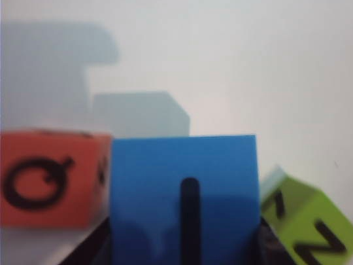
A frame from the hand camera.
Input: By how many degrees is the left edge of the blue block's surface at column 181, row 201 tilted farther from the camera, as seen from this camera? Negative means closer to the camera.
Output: 4
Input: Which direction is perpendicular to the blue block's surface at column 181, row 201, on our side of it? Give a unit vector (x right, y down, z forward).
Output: [-0.08, -0.04, -1.00]
